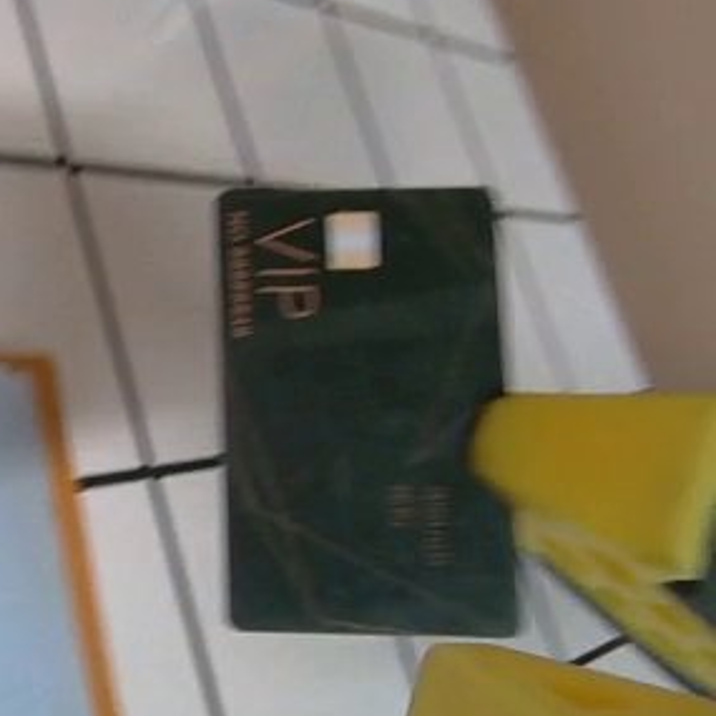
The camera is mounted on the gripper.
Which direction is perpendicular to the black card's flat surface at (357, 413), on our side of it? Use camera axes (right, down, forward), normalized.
(0.25, -0.11, -0.96)
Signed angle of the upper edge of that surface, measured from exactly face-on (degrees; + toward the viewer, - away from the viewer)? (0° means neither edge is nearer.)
-3
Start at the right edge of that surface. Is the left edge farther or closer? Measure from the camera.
closer
